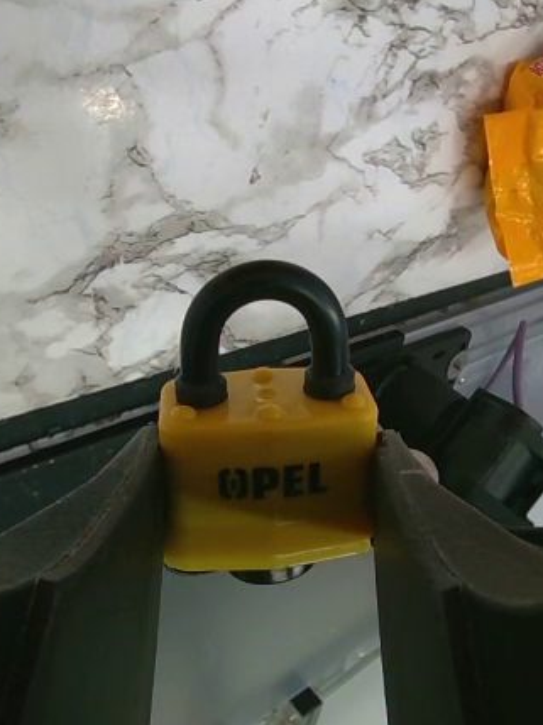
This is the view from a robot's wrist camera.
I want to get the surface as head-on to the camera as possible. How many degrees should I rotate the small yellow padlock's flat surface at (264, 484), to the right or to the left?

Turn it left by 6 degrees

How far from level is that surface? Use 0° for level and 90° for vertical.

38 degrees

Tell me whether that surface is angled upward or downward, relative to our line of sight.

Down

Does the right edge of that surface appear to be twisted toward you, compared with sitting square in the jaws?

No

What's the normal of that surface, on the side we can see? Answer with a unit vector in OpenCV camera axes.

[0.11, 0.31, -0.94]

